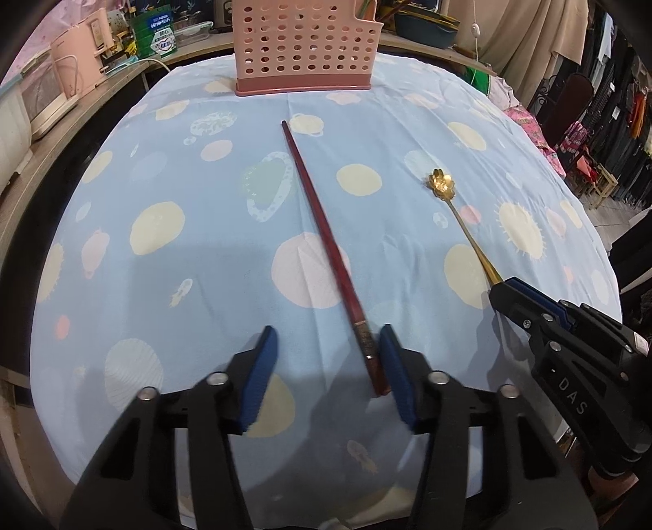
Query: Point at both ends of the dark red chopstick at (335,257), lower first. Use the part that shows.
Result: (385,394) and (282,121)
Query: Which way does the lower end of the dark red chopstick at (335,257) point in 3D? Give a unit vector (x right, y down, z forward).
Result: x=0.30, y=0.85, z=-0.42
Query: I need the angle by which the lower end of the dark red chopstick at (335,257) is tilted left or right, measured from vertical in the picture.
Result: right by 21°
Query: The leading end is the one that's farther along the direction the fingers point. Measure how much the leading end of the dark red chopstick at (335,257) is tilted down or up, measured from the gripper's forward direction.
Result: up by 48°
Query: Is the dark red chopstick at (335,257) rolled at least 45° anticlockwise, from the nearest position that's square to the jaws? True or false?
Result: false
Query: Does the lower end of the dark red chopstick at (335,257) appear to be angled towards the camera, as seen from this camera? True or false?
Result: true
